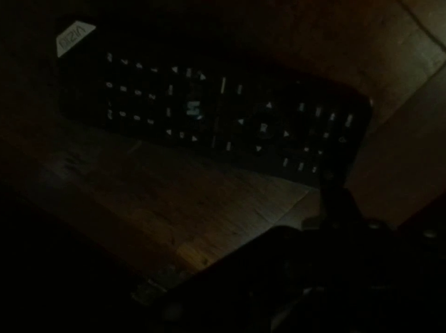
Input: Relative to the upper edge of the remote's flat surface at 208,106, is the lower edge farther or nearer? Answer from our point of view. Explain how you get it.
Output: Normal (right, down, forward): (-0.24, 0.46, -0.85)
Result: farther
